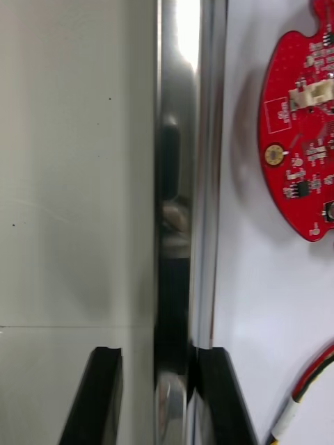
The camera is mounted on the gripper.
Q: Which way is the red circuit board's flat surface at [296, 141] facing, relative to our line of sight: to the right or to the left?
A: To the right.
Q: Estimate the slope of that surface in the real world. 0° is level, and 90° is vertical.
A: 9°.
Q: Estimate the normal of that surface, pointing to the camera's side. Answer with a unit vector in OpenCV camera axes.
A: x=0.16, y=0.24, z=-0.96
